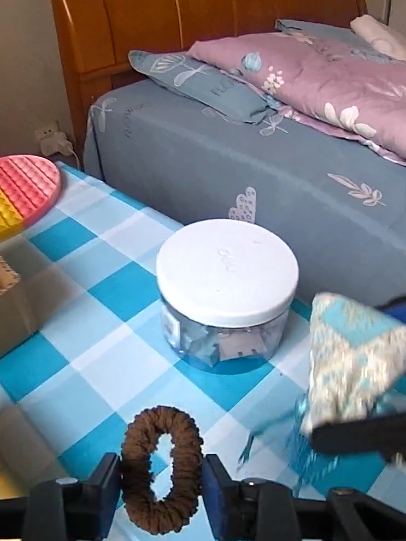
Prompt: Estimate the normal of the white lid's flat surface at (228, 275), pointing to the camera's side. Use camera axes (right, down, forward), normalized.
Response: [0.02, -0.71, -0.71]

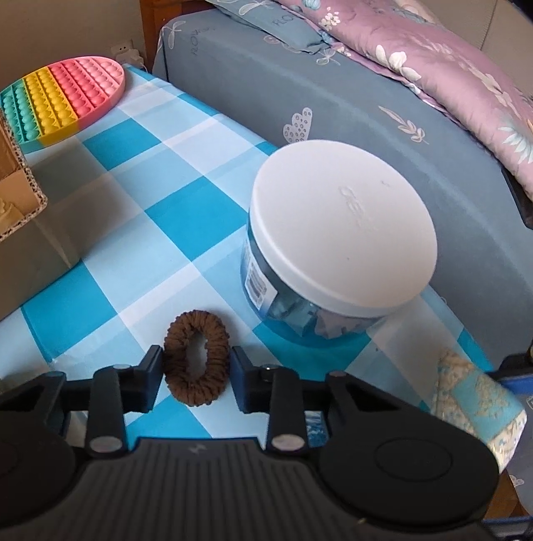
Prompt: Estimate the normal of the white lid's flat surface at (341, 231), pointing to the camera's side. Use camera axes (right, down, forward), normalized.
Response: [0.16, -0.43, -0.89]

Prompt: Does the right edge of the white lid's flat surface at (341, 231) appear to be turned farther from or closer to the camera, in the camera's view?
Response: Farther from the camera.

